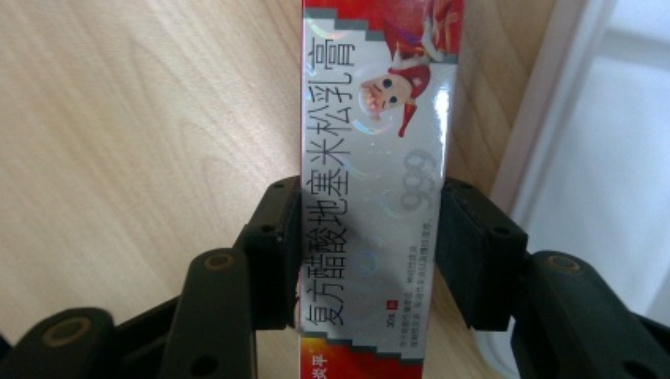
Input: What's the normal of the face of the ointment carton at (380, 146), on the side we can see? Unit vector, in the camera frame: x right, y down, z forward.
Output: x=-0.06, y=0.21, z=-0.98
